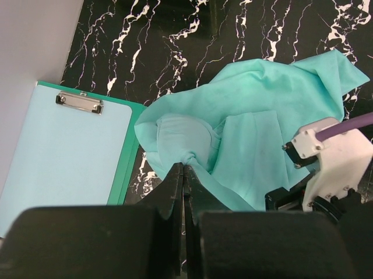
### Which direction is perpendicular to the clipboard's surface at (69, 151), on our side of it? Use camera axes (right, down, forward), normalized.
(-0.13, -0.09, -0.99)

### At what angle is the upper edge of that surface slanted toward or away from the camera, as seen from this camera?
away by 3 degrees

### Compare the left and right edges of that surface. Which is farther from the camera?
left

